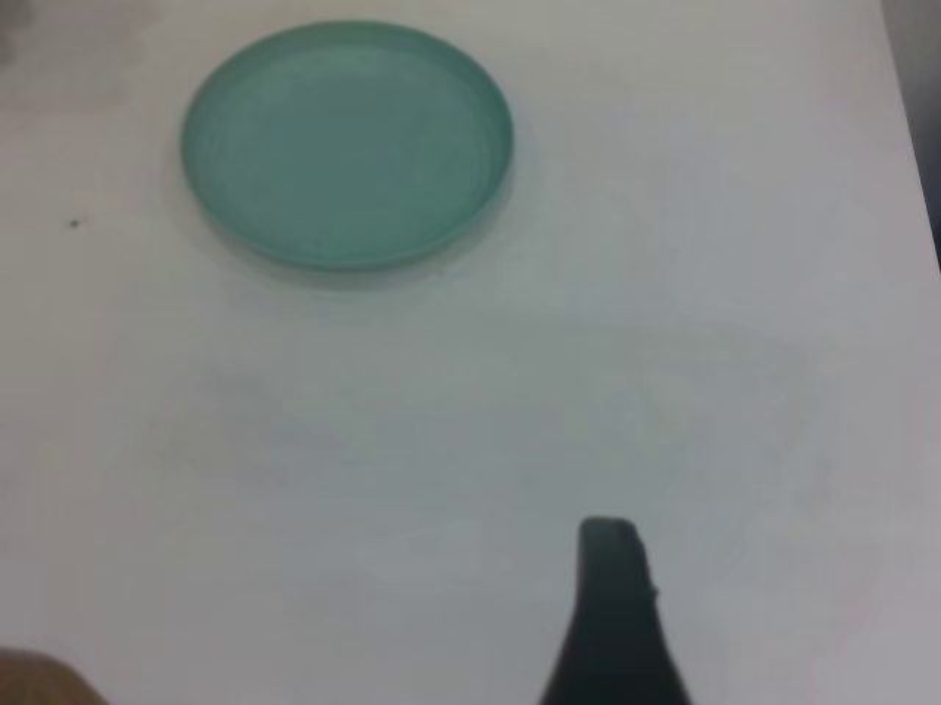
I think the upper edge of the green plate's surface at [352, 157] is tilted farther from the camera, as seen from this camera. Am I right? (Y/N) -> Y
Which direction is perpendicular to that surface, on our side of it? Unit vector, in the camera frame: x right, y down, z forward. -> (0.03, -0.49, -0.87)
